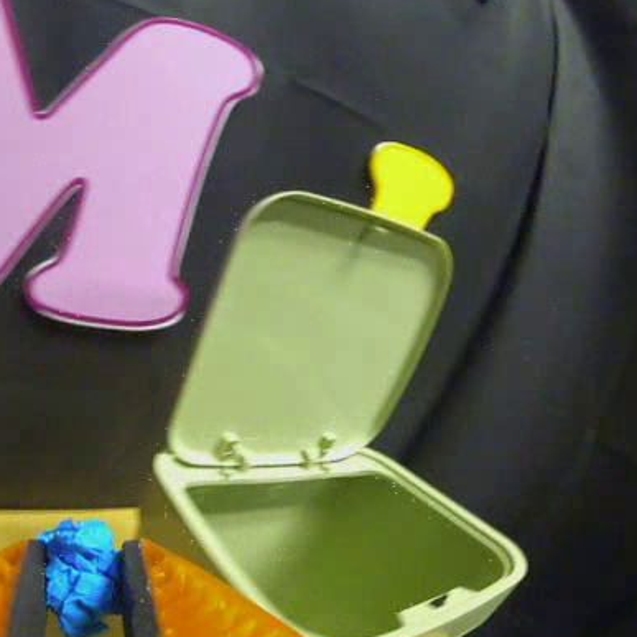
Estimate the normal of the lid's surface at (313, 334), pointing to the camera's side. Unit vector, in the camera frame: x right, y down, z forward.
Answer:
[0.61, 0.33, -0.72]
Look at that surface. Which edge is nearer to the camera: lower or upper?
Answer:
upper
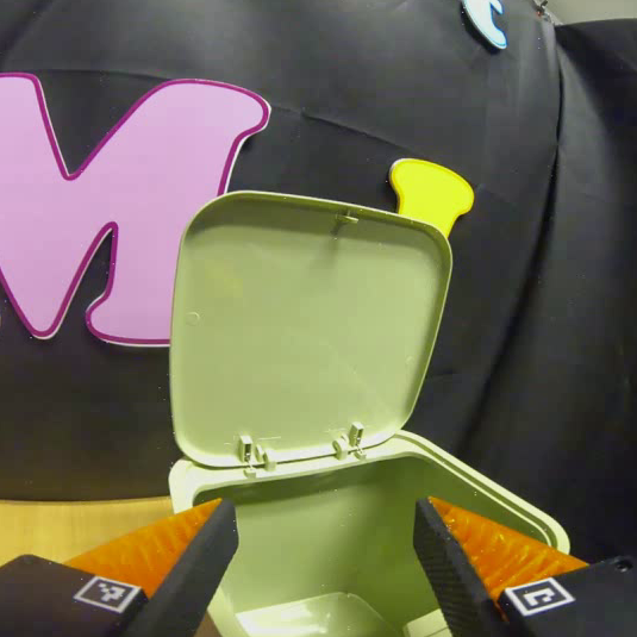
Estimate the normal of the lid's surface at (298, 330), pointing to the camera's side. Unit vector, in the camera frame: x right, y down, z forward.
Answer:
[0.45, 0.27, -0.85]
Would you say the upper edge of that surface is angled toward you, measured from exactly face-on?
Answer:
yes
